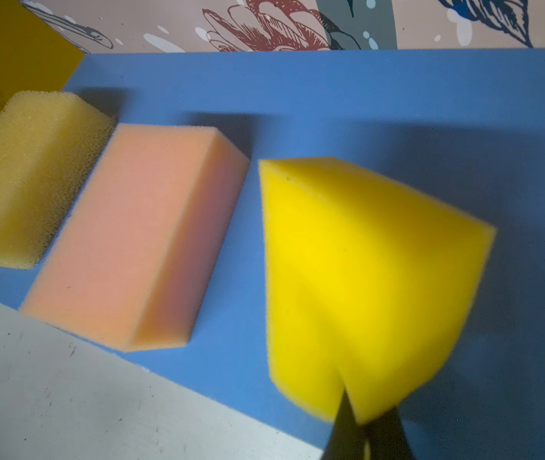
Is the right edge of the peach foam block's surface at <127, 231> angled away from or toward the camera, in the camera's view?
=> toward
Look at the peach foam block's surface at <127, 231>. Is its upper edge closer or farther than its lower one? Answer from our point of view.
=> farther
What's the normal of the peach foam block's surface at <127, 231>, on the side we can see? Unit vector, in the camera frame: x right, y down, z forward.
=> x=-0.51, y=-0.31, z=-0.80
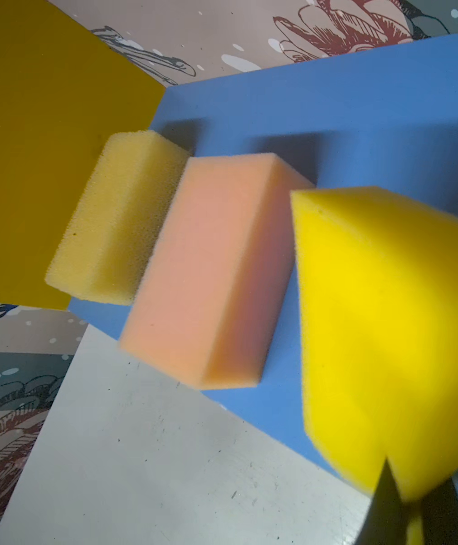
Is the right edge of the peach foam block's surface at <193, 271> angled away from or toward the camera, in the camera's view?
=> toward
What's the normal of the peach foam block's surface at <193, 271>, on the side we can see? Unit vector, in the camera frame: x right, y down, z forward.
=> x=-0.79, y=-0.26, z=-0.56
